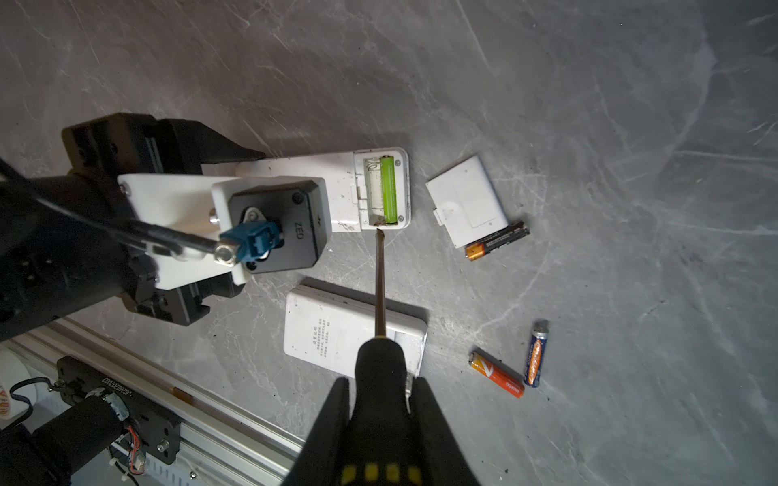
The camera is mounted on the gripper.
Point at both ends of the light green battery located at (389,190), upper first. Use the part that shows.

(387,155) and (391,224)

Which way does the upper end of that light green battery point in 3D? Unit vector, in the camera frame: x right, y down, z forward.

(-0.06, -0.95, -0.31)

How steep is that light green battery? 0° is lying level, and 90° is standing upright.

5 degrees.

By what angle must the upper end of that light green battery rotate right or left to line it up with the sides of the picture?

Turn it 4 degrees right.

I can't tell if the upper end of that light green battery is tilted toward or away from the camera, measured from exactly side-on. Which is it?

Toward.

